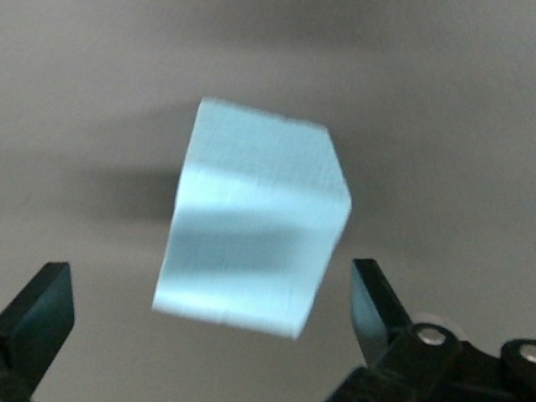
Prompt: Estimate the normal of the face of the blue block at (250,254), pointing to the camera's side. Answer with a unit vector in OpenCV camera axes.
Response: [0.03, 0.54, -0.84]

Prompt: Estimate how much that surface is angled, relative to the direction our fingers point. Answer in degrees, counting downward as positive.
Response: 17

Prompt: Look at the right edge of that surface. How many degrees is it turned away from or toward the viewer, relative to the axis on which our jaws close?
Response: 1 deg toward.

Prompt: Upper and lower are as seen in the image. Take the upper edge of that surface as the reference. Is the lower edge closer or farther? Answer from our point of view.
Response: Farther.

